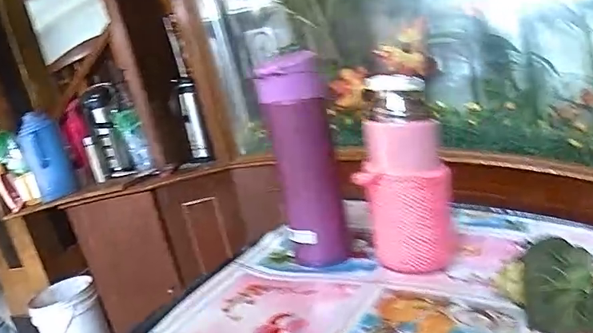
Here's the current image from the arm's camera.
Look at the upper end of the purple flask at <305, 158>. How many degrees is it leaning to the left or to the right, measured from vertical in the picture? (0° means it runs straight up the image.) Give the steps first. Ends: upper <282, 53>; lower <323, 266>
Result: left by 11°
